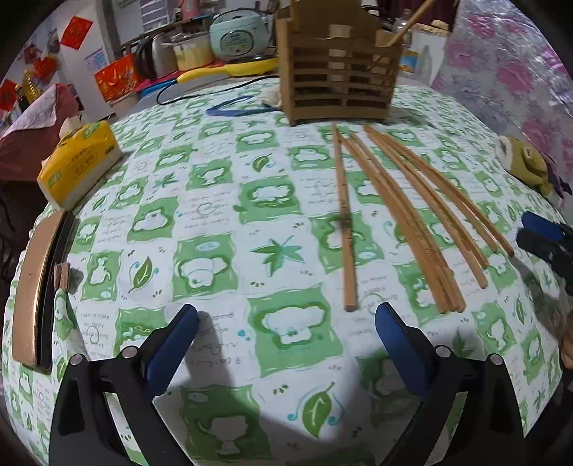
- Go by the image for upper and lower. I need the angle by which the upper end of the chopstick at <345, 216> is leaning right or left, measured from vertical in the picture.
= 5 degrees left
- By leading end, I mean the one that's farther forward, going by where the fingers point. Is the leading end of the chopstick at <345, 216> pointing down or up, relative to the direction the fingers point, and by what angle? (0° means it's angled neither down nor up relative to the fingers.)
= 40 degrees up
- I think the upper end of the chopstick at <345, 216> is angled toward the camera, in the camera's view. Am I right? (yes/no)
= no
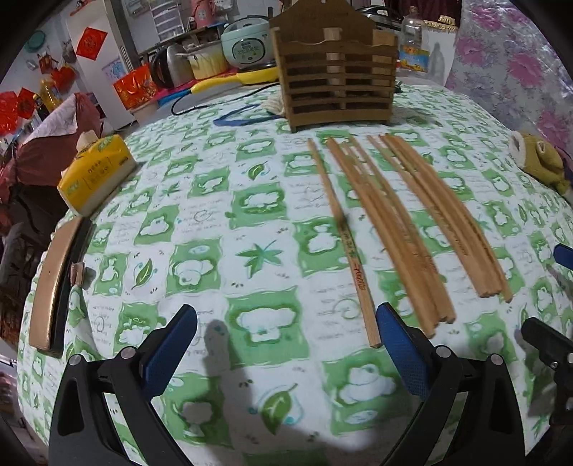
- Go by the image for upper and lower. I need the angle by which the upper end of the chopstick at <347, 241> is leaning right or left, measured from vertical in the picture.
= 18 degrees left
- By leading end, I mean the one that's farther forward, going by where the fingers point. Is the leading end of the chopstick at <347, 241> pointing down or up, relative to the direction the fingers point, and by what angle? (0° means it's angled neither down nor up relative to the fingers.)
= 38 degrees up
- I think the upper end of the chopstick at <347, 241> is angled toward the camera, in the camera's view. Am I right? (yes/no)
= no
